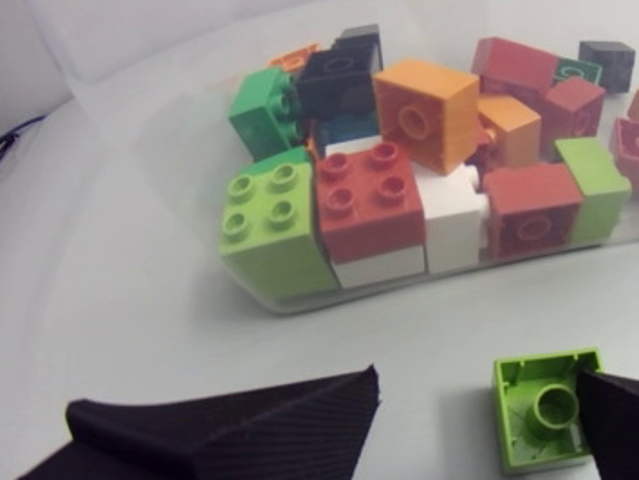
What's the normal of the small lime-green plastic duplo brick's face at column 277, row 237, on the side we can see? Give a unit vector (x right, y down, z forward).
[0.01, 0.78, -0.62]
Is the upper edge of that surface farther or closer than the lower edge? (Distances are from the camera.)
closer
